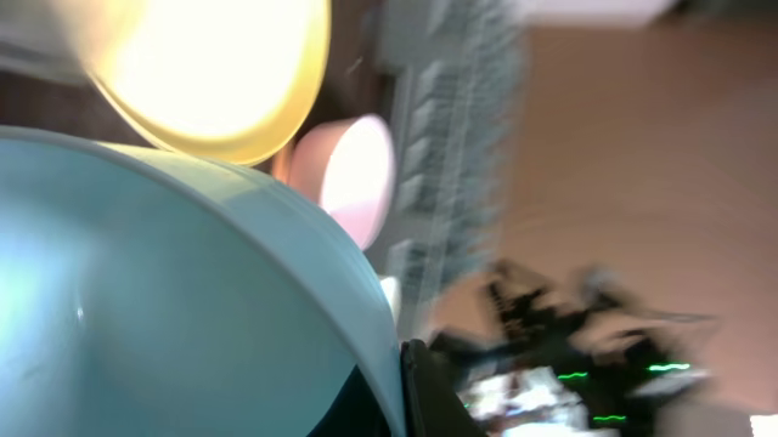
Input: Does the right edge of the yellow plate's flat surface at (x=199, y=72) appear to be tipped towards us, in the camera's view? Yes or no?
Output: No
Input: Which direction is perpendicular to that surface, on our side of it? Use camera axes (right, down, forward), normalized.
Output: [0.91, 0.18, -0.37]
